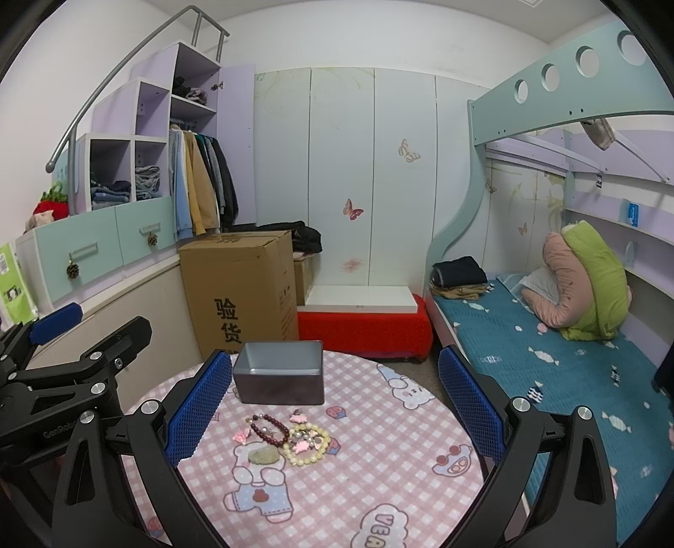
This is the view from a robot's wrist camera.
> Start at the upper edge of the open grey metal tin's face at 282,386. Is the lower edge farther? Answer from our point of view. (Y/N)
Y
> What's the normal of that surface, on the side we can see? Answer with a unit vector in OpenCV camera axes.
[0.06, 0.31, -0.95]
